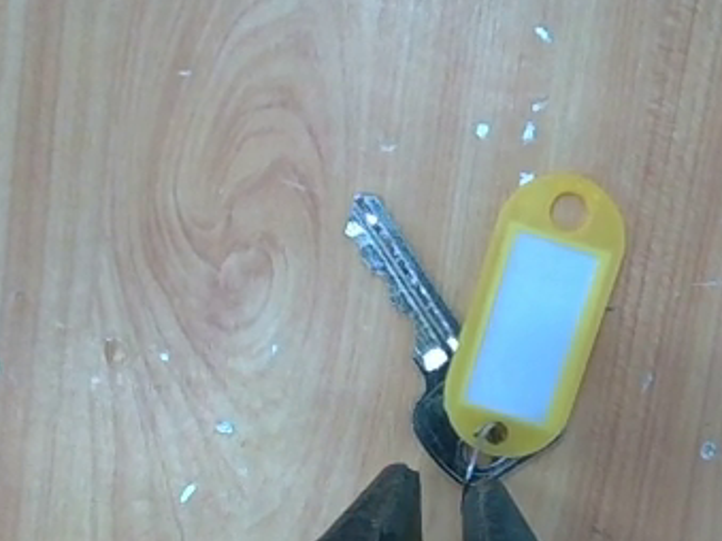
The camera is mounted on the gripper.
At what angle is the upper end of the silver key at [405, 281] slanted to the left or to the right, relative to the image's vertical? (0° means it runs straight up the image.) 32° left
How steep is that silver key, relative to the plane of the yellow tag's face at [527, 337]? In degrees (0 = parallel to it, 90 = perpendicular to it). 0°
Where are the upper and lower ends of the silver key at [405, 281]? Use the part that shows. [353, 197] and [457, 362]
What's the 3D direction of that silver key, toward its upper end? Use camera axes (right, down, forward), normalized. (-0.53, -0.84, 0.03)
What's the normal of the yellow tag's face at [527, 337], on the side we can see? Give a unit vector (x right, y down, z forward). (-0.11, 0.04, -0.99)
